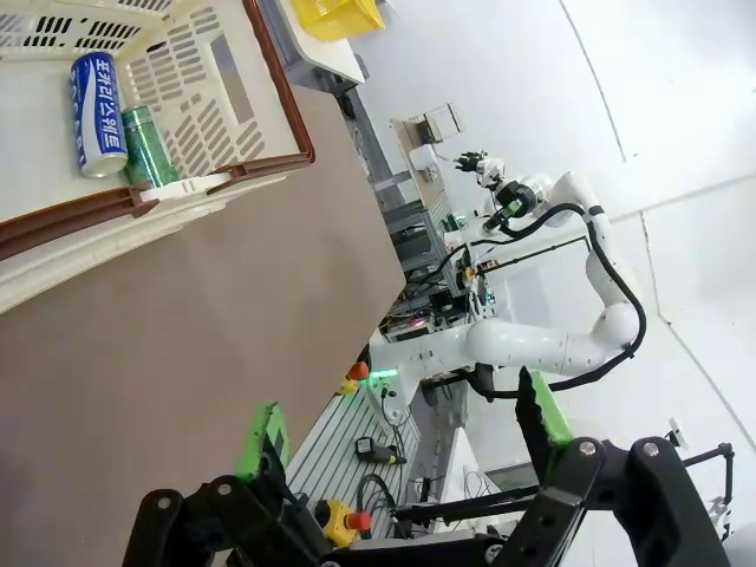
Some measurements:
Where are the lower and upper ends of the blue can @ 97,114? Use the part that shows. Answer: 105,177 and 93,52
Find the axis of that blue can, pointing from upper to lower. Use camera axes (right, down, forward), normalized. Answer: [0.26, 0.96, 0.08]
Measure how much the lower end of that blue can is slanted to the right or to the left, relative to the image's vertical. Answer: right by 6°
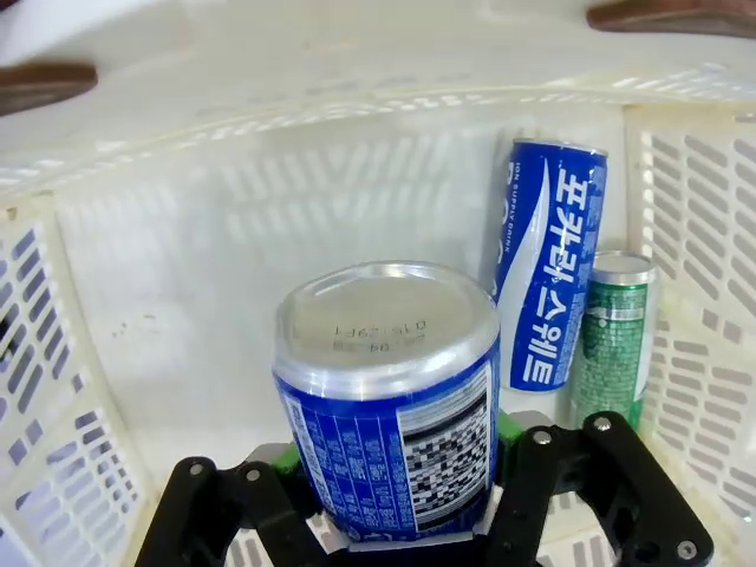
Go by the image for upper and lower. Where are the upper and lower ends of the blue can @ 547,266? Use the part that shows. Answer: 550,141 and 534,391
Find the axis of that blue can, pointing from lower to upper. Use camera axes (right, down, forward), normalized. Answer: [-0.03, -0.97, -0.26]
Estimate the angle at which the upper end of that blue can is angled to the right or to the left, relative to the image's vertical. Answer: right by 4°
